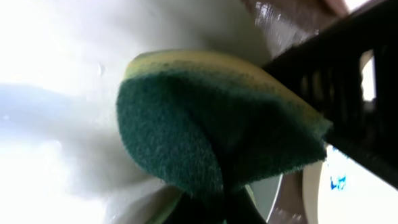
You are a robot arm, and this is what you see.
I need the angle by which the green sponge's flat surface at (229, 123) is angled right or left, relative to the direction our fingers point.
right by 2 deg

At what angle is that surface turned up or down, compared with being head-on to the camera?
down by 16 deg

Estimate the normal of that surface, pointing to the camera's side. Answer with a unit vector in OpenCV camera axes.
(-0.04, 0.22, -0.98)

